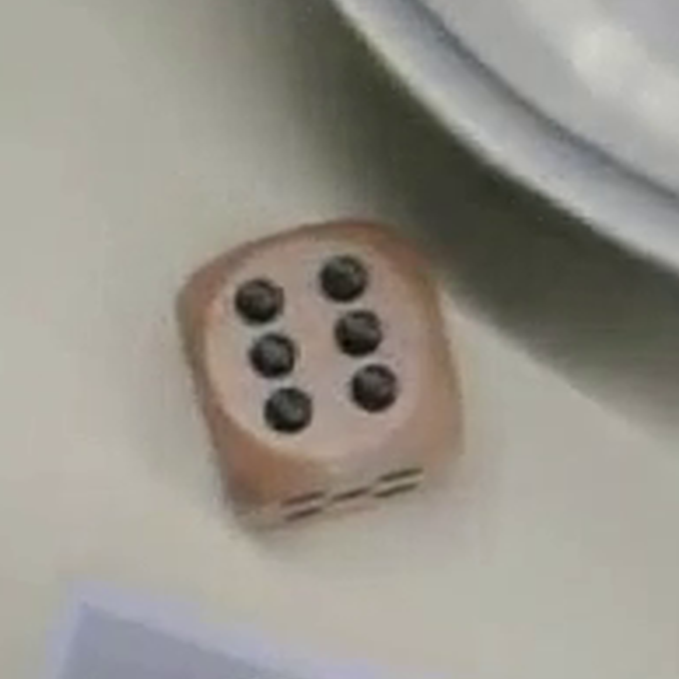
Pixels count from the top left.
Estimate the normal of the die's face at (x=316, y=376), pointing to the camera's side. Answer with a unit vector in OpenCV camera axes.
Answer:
(0.07, -0.24, -0.97)
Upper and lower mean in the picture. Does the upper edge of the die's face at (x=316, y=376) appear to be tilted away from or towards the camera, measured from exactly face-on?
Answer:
away
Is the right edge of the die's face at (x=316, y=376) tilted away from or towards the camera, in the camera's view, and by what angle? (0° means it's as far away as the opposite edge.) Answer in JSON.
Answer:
{"direction": "away", "degrees": 3}
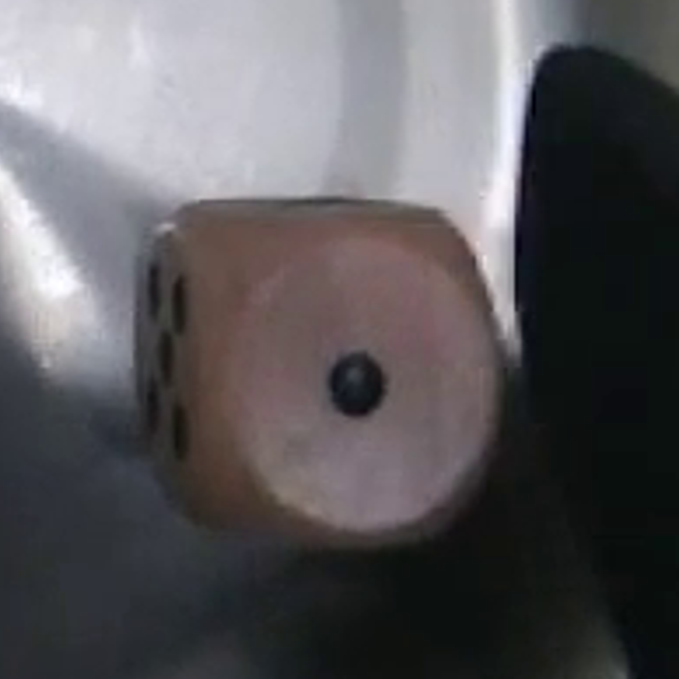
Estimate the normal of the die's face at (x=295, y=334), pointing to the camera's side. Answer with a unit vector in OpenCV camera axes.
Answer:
(0.31, 0.09, -0.95)
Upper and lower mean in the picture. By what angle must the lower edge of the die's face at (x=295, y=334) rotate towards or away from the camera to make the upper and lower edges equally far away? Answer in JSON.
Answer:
{"turn": "towards", "degrees": 5}
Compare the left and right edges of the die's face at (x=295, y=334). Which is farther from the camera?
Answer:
right
